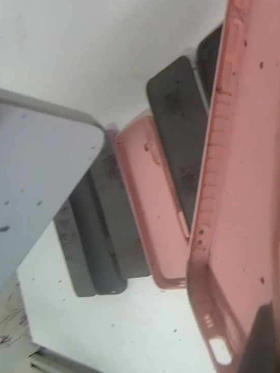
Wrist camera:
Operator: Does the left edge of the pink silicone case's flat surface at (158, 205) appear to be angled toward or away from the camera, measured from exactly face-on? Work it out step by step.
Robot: Normal (right, down, forward): x=-0.84, y=0.24, z=-0.49
Result: Away
